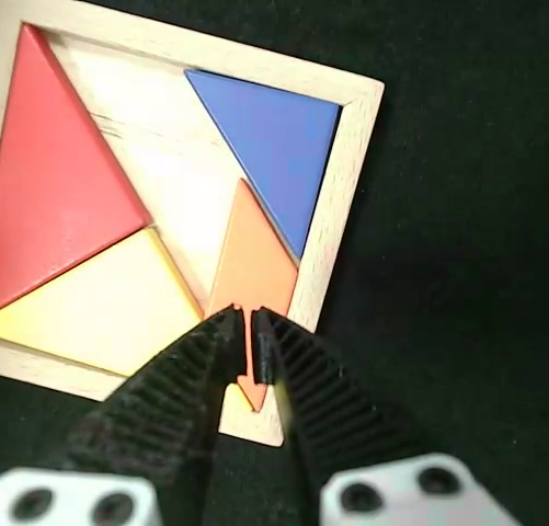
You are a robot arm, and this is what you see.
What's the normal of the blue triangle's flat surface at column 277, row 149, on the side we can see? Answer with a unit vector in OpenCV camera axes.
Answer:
(-0.07, 0.15, -0.99)
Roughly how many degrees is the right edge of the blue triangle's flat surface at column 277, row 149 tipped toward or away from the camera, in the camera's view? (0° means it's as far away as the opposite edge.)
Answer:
toward the camera by 3 deg
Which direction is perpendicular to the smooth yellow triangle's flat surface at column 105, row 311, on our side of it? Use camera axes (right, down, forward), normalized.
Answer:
(-0.05, 0.16, -0.99)
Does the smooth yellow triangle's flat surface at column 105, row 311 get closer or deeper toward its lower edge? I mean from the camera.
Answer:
deeper
